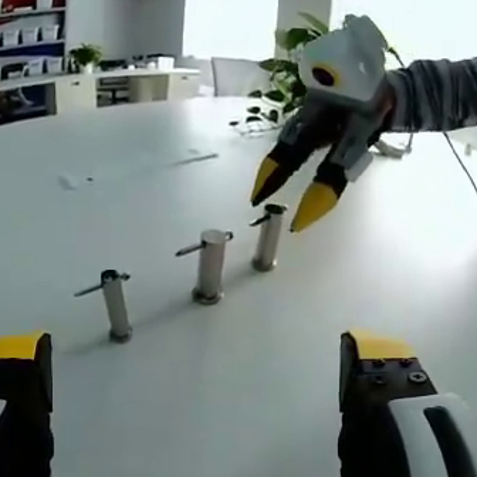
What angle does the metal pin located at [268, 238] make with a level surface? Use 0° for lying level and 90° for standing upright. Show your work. Ends: upper [274, 204]; lower [262, 271]
Axis, lower to upper (right, down, forward): (0.10, -0.83, -0.55)
Up: (0.13, -0.82, -0.56)
Result: 88 degrees
